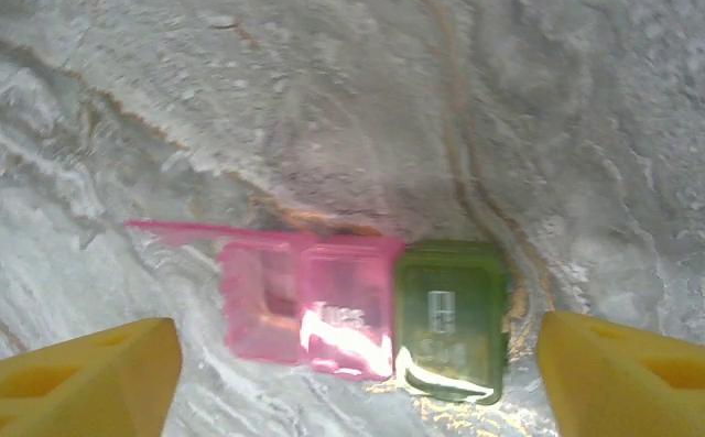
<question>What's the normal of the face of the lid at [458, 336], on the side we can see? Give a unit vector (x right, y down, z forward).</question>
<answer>(-0.33, 0.17, -0.93)</answer>
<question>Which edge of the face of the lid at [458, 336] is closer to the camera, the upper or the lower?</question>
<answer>the upper edge</answer>
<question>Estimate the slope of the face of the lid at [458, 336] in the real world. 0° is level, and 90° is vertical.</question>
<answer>2 degrees</answer>
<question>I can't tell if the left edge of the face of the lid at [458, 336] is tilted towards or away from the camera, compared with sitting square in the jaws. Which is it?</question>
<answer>away</answer>
